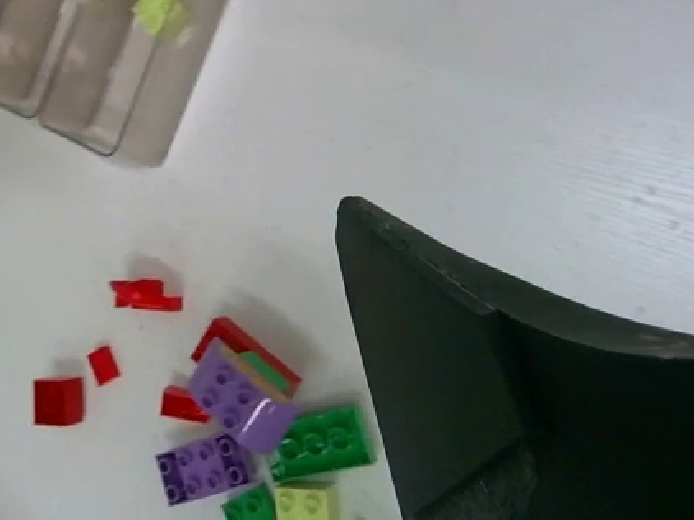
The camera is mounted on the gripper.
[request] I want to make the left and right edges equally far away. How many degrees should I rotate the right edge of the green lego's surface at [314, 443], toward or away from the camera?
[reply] Turn it away from the camera by 20°
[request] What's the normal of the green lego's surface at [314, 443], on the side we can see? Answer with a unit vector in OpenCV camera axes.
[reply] x=-0.28, y=-0.04, z=-0.96
